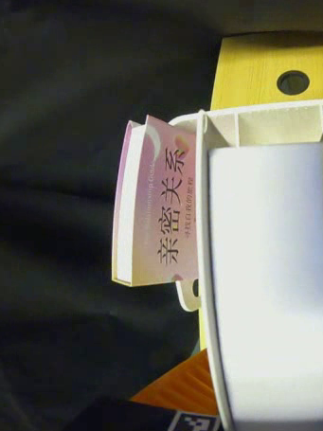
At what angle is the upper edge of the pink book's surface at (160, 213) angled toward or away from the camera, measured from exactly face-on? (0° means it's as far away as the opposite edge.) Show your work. Normal (right, down, forward): [0.69, 0.00, -0.73]
Result: 0 degrees
